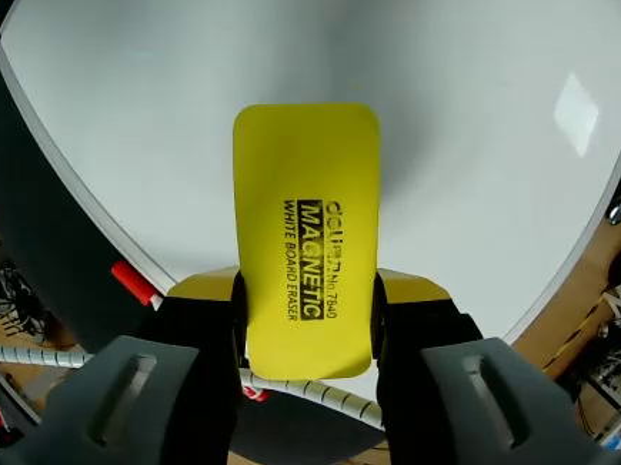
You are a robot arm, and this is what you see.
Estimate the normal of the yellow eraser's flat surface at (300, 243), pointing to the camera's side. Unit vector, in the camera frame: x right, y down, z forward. [0.01, 0.22, -0.98]
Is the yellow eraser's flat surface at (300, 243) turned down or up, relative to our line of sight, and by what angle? down by 15°
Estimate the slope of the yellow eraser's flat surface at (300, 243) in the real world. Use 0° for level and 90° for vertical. 6°
